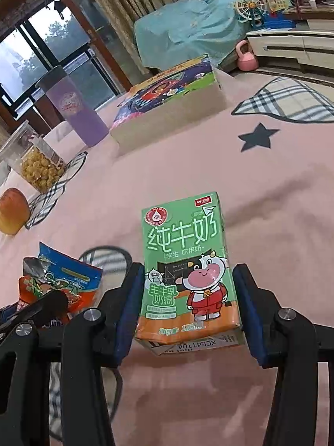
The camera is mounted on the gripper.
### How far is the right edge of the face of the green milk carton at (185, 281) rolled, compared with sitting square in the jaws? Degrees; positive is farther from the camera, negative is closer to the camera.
-17

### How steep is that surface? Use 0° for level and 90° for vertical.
10 deg

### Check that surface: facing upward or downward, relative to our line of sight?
upward

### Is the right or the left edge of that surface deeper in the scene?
the left edge

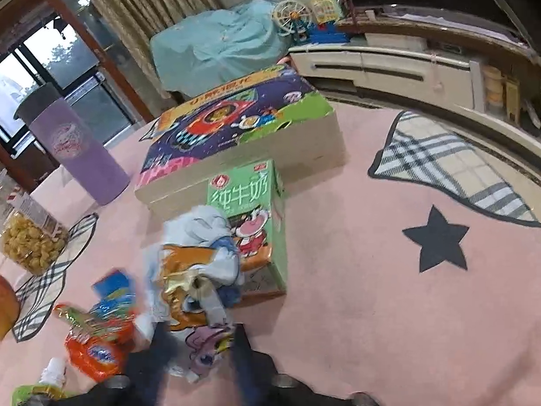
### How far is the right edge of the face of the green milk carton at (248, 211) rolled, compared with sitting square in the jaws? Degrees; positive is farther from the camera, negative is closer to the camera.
-30

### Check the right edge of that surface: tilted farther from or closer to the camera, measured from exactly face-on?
closer to the camera

